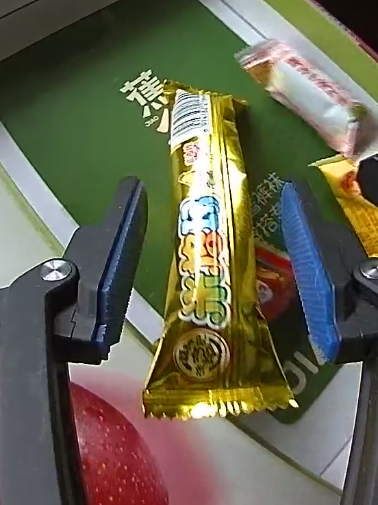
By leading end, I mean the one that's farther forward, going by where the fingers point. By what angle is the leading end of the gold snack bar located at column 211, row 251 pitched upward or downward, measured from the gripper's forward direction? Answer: 26 degrees up
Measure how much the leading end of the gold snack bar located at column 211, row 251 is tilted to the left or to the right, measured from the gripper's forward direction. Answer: 3 degrees left
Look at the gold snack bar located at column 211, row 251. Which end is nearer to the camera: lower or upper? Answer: Lower
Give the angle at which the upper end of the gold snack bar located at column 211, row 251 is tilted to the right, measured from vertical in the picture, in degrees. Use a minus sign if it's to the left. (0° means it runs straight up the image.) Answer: -3
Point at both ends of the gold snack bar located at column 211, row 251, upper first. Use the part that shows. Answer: column 201, row 81 and column 221, row 418
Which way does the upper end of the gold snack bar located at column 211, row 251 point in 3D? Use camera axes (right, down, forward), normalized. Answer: (-0.02, -0.90, 0.44)
